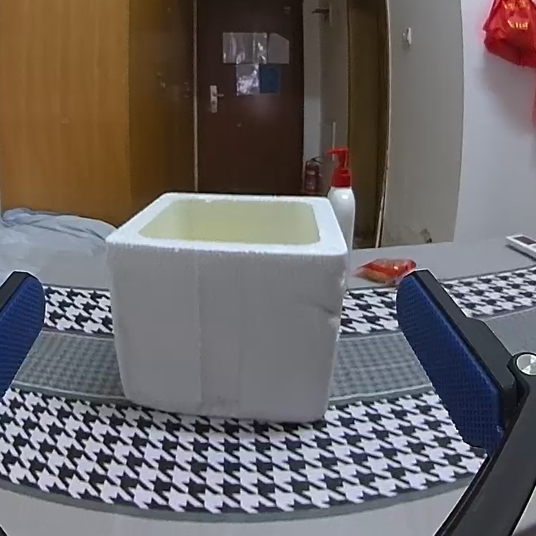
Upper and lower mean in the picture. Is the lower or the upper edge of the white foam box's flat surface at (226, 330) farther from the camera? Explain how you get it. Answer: Normal (right, down, forward): [-0.04, 0.39, -0.92]
Result: lower
